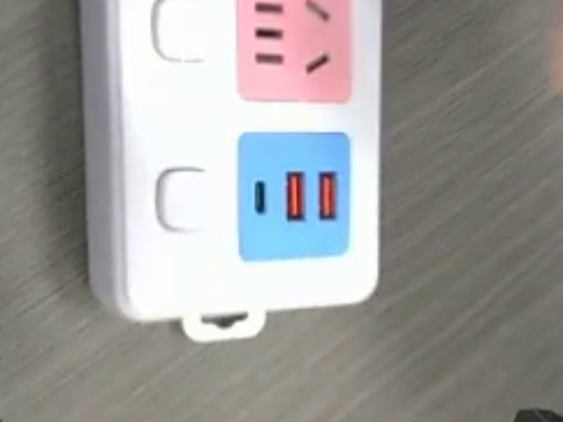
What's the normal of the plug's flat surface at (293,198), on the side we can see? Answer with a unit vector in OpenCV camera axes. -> (0.46, 0.02, -0.89)
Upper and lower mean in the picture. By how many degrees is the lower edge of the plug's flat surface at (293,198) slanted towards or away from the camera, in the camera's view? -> 0 degrees
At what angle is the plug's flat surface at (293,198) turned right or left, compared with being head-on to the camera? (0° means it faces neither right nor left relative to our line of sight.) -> Right by 28 degrees
